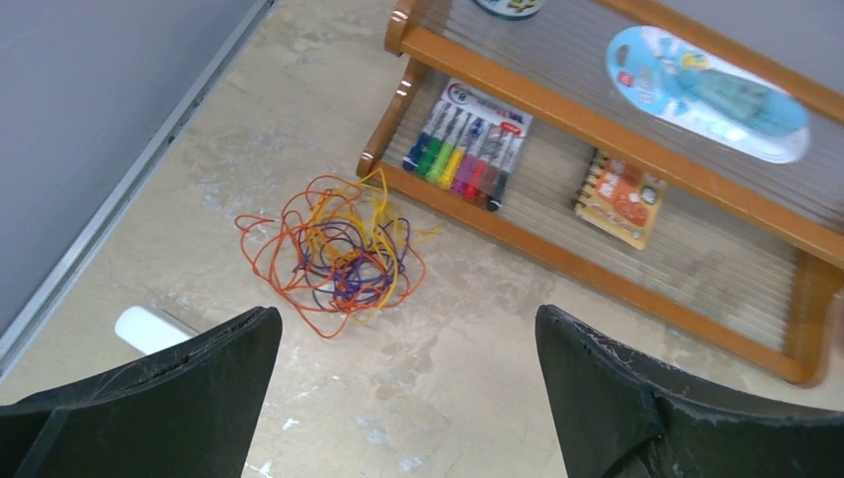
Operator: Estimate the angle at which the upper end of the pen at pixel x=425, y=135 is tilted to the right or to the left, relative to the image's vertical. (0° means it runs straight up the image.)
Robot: To the right by 28°
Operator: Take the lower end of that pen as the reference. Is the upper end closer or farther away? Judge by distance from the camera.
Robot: Farther away
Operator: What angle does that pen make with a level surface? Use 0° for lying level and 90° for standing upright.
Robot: 2°
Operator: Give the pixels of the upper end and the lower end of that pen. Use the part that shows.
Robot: x=444, y=100 and x=407, y=170
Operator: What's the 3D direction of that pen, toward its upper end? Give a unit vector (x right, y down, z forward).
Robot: [0.41, -0.85, 0.34]
